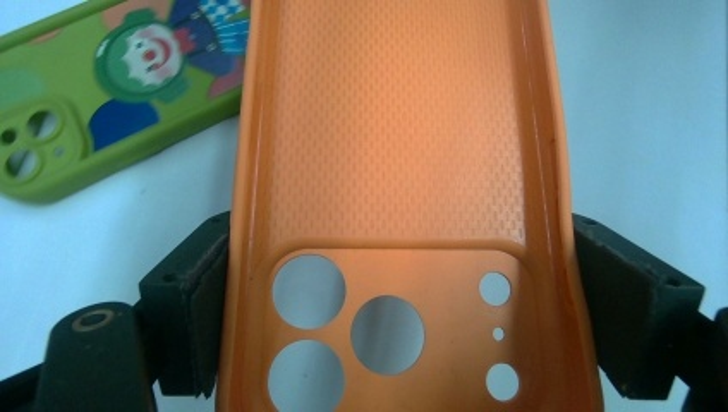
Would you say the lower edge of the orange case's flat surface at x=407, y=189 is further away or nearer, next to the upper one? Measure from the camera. Nearer
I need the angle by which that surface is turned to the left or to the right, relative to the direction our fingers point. Right by 2 degrees
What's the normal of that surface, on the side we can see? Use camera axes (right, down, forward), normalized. (0.03, -0.21, -0.98)
